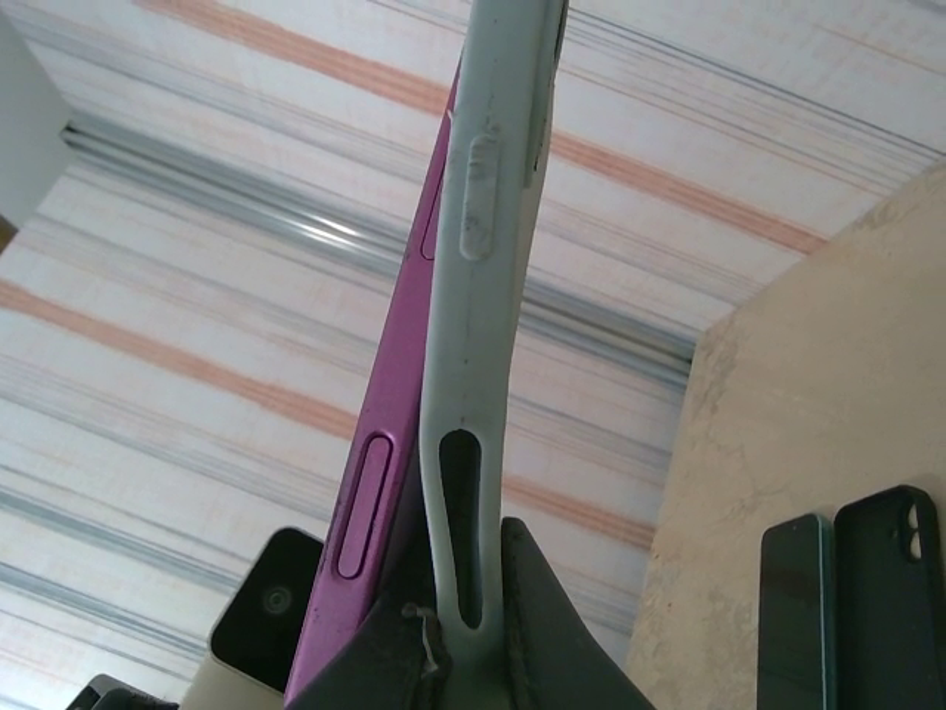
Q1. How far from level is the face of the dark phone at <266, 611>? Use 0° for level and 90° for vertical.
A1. 88 degrees

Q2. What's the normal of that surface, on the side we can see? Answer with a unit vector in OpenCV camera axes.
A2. (0.21, -0.47, -0.86)

